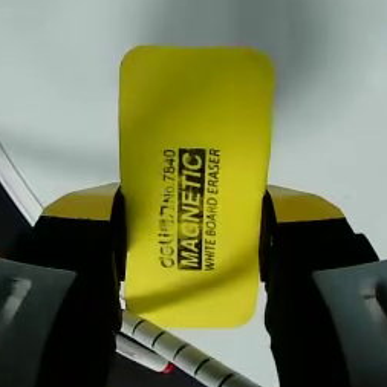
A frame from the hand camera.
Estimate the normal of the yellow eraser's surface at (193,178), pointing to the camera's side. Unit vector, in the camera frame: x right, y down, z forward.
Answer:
(0.02, 0.31, -0.95)
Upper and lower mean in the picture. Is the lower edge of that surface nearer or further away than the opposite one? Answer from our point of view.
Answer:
further away
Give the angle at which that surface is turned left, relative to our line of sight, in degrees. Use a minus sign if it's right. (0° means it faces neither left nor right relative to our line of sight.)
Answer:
-1
